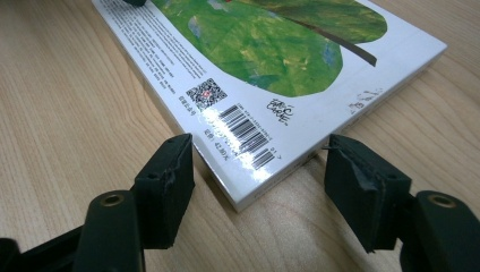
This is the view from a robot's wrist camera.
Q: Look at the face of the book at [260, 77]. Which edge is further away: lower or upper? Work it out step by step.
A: Normal (right, down, forward): [-0.04, -0.50, -0.86]
Result: Upper
